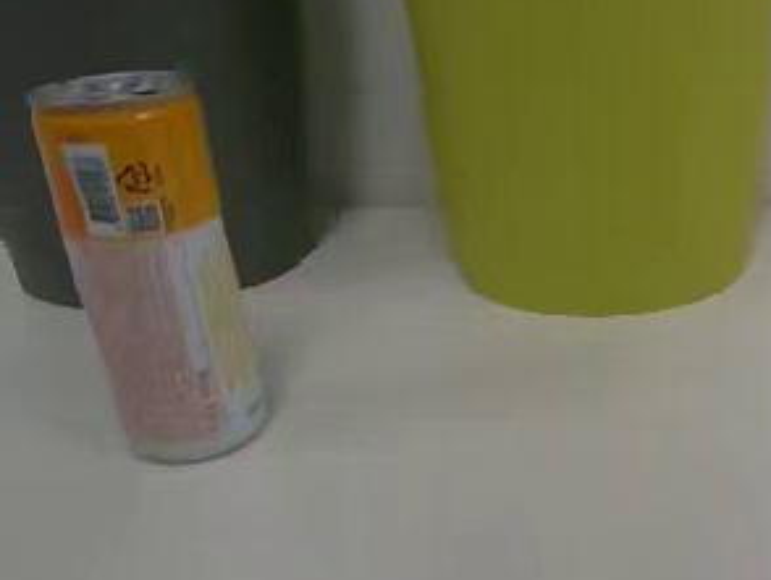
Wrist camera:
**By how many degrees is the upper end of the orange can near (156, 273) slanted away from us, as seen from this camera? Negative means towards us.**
-19

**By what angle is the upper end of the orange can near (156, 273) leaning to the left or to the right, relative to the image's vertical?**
to the left by 15°

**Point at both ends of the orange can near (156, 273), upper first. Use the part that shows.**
(104, 74) and (204, 457)

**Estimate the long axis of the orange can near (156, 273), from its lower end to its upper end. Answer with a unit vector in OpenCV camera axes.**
x=-0.12, y=-0.92, z=-0.36

